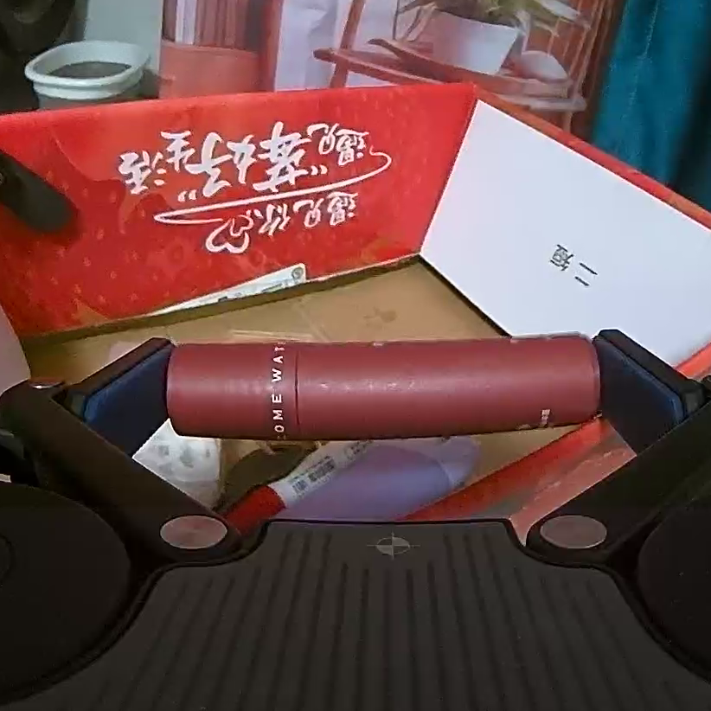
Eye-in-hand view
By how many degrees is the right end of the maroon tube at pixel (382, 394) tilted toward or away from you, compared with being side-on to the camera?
away by 6 degrees
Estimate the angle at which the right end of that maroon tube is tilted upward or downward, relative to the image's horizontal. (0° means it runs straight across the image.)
up by 2 degrees
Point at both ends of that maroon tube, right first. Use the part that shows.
(598, 379) and (166, 393)
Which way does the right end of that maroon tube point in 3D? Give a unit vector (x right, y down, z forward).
[1.00, -0.02, 0.05]
